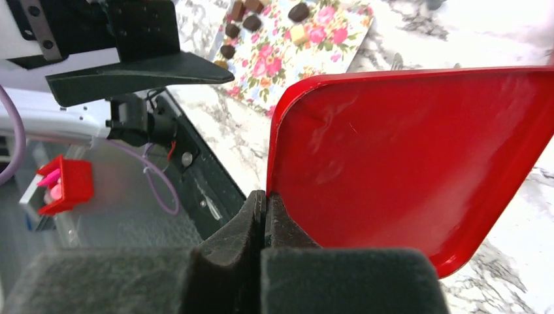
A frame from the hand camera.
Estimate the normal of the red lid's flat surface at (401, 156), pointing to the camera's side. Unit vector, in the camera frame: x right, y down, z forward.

x=0.29, y=0.52, z=-0.80

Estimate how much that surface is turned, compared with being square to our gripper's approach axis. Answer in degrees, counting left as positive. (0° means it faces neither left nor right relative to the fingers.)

-18

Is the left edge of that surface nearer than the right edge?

Yes

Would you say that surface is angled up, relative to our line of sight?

No

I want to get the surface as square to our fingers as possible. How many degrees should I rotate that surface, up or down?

Turn it down by 16°

